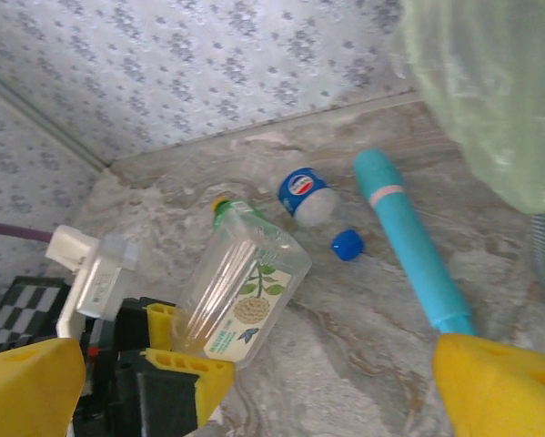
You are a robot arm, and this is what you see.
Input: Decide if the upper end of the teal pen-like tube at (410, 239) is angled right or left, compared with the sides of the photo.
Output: Left
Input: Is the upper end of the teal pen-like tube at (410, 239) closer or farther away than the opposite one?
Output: Farther away
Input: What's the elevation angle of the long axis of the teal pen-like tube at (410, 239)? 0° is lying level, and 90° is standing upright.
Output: 4°
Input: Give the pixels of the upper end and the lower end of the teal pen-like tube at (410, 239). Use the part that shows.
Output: (365, 150) and (459, 339)
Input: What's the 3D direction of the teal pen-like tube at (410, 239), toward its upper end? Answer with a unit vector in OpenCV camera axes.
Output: (-0.18, -0.79, 0.59)
